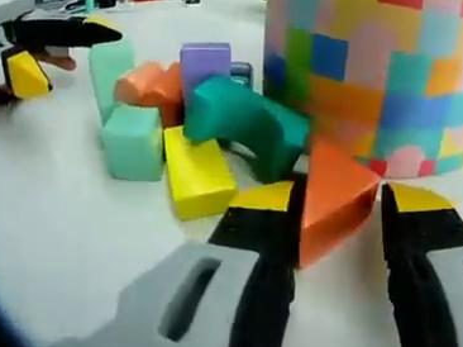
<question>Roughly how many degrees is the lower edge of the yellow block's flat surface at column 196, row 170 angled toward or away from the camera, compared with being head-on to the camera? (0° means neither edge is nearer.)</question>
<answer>49° toward the camera.</answer>
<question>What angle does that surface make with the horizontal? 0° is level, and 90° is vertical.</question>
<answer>1°.</answer>
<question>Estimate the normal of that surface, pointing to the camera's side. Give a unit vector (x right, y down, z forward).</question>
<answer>x=-0.07, y=-0.74, z=-0.67</answer>
